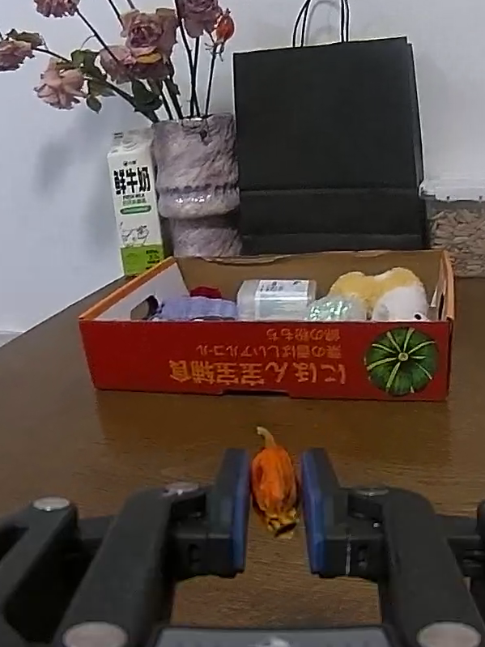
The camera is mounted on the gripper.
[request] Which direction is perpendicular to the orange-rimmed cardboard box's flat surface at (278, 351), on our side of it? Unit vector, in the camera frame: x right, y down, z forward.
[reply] [-0.28, 0.40, -0.87]
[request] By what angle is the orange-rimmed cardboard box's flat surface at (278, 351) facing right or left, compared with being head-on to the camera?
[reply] 15° left.
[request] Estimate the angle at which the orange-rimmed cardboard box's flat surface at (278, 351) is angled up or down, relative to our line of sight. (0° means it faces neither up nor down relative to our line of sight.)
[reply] 27° down.
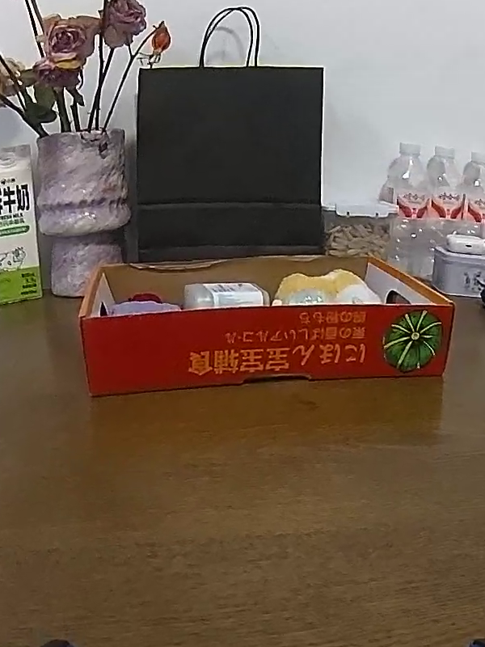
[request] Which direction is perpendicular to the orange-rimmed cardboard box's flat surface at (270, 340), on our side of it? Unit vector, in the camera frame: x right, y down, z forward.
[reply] [0.15, 0.33, -0.93]
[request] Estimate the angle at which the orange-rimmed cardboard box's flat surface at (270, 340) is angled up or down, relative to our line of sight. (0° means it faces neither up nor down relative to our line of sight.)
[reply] 21° down.
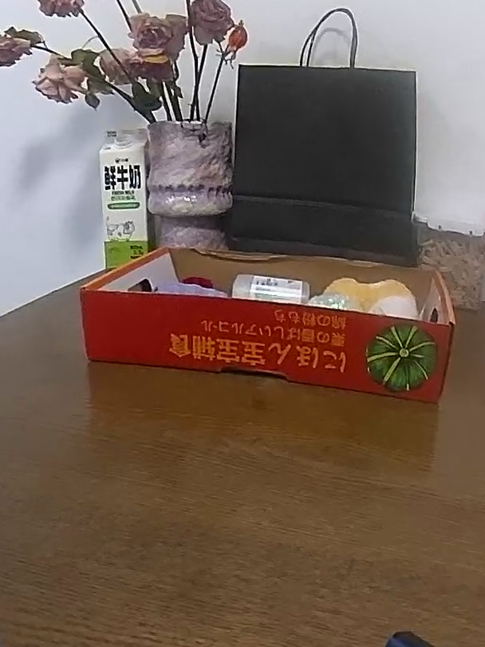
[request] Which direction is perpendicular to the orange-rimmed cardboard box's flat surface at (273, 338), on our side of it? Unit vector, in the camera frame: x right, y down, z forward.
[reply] [-0.24, 0.33, -0.91]
